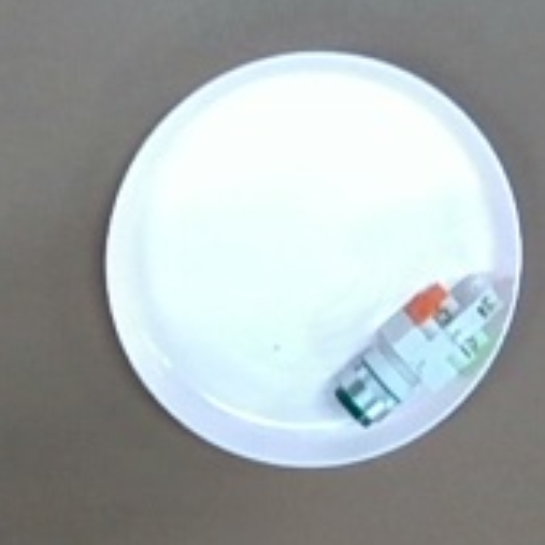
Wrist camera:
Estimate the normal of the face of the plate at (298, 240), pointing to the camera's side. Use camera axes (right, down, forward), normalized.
(0.06, 0.18, -0.98)
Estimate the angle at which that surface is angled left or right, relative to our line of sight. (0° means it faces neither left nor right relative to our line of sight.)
5 degrees right.
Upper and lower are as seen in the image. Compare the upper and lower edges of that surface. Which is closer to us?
The upper edge.
